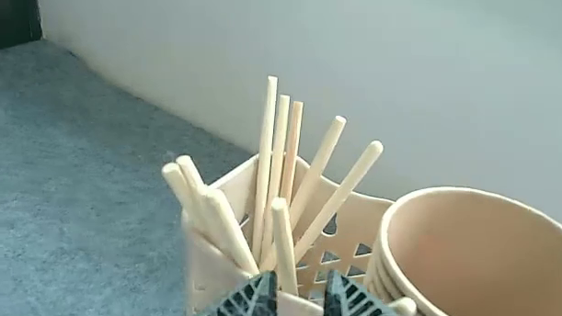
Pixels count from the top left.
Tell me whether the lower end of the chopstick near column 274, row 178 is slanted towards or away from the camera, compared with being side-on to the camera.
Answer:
away
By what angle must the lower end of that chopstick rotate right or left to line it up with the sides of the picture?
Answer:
turn it 8 degrees right
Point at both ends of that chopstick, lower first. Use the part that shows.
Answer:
column 263, row 260 and column 285, row 95
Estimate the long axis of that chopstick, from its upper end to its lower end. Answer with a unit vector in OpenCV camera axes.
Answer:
x=-0.13, y=0.91, z=0.39
